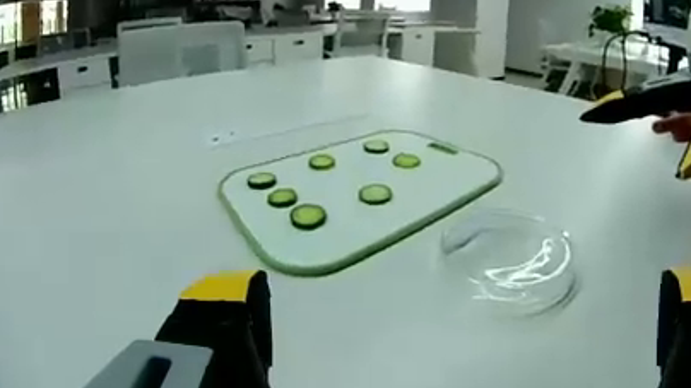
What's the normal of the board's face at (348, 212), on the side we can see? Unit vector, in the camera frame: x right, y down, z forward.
x=-0.05, y=-0.87, z=-0.49
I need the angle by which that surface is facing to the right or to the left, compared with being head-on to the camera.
to the left by 6 deg
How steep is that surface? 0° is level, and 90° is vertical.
1 deg
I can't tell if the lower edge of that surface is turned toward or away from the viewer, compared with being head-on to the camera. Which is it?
toward the viewer
